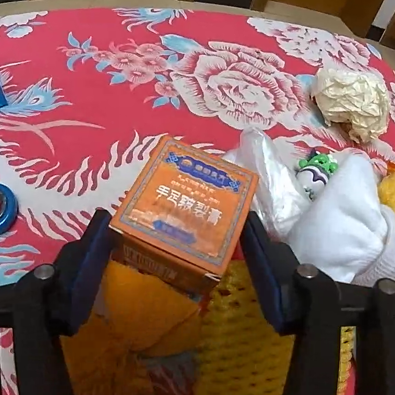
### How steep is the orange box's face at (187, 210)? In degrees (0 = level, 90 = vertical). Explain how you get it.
Normal (right, down, forward): x=0.19, y=-0.45, z=-0.87
Up: x=0.18, y=-0.45, z=-0.87
Result: 0 degrees.

